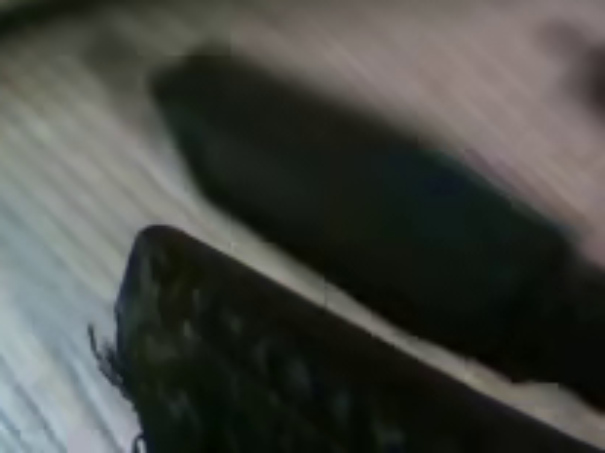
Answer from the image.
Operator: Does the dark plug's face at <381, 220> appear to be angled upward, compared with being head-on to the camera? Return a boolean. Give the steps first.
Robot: Normal (right, down, forward): [0.58, -0.20, -0.79]
Result: True
